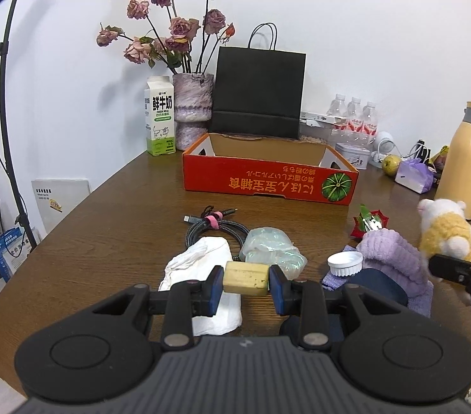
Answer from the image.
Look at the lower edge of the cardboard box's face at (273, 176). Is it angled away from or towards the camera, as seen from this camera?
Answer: away
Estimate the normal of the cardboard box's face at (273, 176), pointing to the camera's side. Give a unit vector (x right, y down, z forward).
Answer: x=-0.09, y=0.50, z=-0.86
